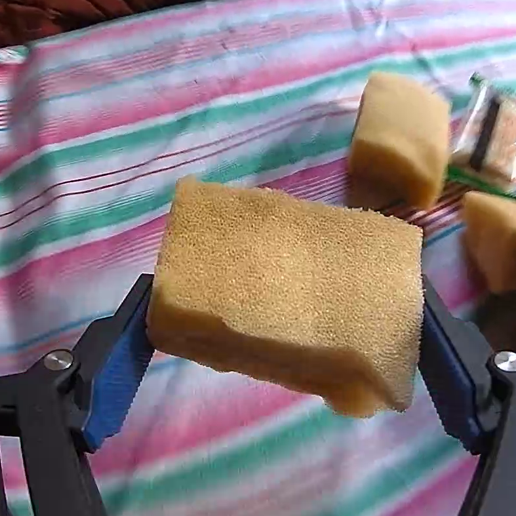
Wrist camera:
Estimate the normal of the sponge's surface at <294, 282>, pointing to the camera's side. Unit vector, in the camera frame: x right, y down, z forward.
[0.13, -0.48, -0.87]
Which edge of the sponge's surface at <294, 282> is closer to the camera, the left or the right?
the left edge
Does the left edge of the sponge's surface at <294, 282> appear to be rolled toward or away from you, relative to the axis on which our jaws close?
toward me
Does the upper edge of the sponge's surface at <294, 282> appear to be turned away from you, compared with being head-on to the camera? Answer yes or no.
yes
